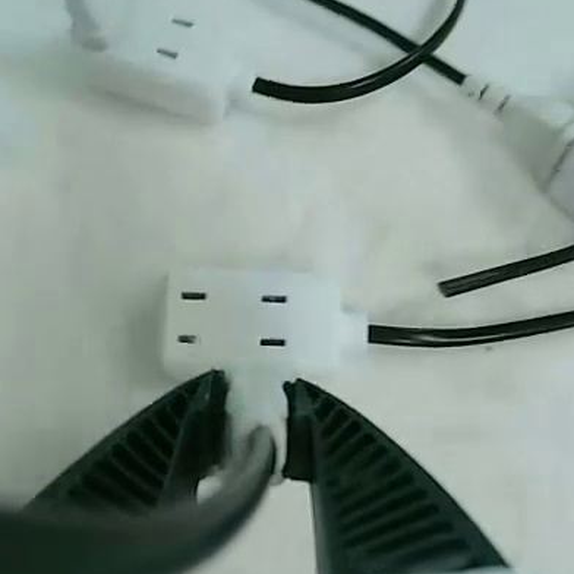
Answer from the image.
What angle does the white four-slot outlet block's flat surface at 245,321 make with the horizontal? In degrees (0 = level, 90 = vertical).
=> 1 degree
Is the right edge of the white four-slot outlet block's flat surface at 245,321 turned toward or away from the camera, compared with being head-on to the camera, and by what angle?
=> Toward the camera by 3 degrees
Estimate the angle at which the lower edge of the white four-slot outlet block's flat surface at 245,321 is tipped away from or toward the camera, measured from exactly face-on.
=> Toward the camera by 16 degrees
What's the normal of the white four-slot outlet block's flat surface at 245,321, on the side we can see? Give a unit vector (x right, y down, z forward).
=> (0.00, -0.32, -0.95)
